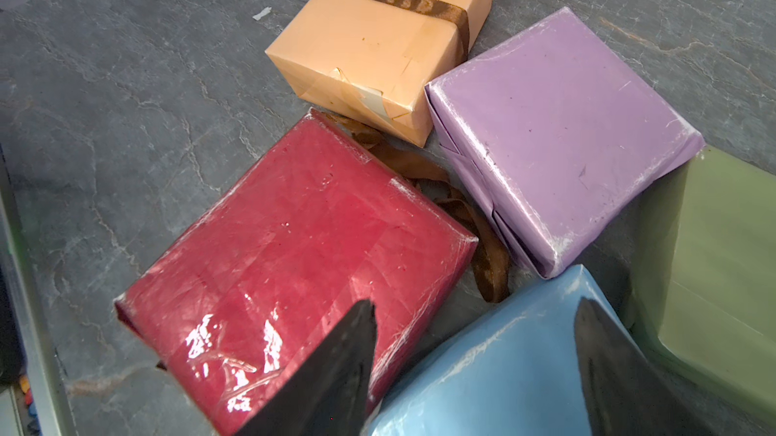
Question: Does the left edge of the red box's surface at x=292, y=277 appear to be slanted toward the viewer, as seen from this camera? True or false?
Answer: False

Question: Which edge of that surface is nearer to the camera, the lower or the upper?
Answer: The lower edge

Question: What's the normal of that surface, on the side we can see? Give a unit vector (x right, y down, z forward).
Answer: (-0.20, -0.25, -0.95)

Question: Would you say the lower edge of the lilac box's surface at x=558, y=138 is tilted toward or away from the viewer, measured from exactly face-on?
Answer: Toward the viewer

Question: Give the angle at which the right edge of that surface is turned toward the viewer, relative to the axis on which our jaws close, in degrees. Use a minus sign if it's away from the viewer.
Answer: -2

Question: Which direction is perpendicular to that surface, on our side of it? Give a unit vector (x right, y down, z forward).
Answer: (-0.19, -0.27, -0.94)

